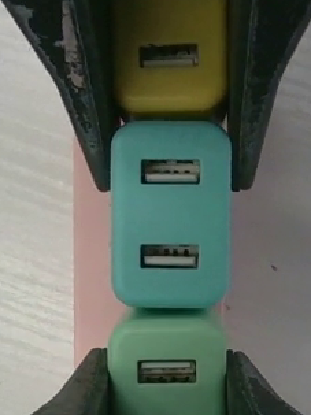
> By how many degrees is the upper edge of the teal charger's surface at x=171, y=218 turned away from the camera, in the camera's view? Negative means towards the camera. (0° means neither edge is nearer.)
4
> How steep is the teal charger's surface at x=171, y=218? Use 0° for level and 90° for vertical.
4 deg.
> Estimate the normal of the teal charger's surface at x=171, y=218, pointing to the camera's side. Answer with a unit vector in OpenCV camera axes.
x=-0.01, y=-0.08, z=-1.00
